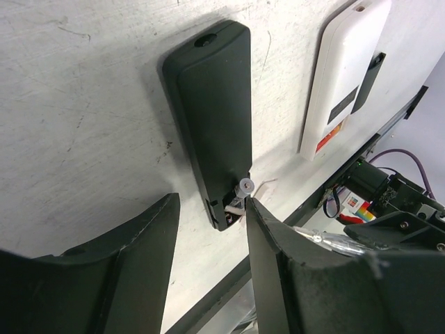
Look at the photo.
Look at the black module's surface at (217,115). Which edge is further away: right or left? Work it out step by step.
Normal (right, down, forward): [0.67, 0.57, -0.48]
Result: right
